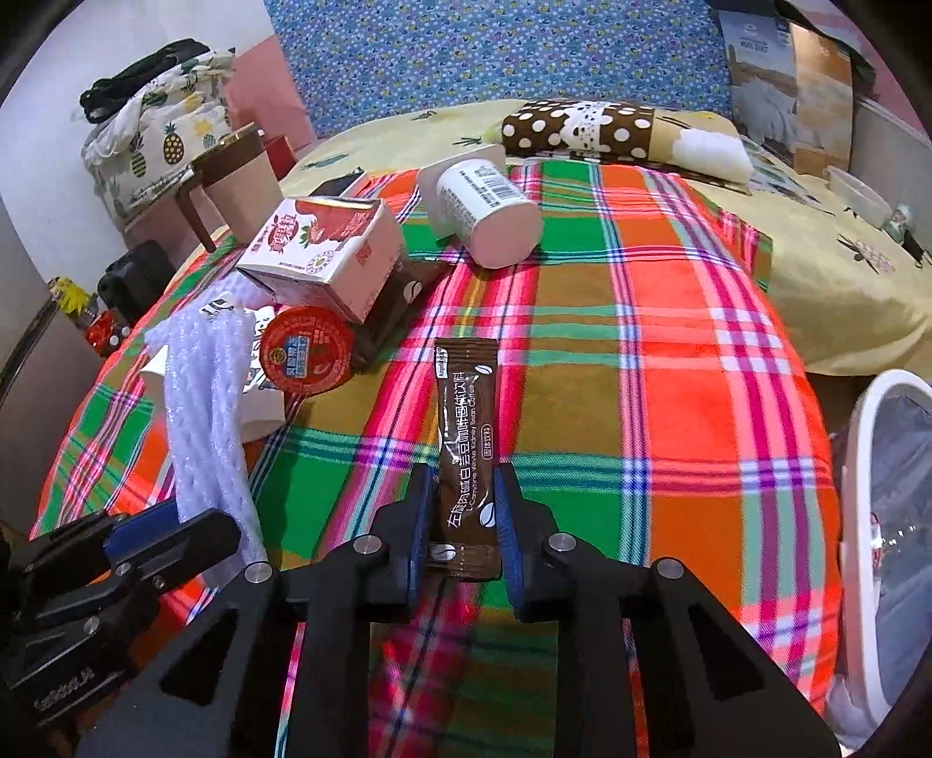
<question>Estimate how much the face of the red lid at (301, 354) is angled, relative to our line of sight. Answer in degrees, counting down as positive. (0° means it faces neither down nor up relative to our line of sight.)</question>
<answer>23</answer>
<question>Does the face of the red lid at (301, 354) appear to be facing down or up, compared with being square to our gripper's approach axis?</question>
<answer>down</answer>
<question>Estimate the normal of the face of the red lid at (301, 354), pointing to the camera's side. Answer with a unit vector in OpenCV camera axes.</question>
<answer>[0.36, 0.46, -0.81]</answer>
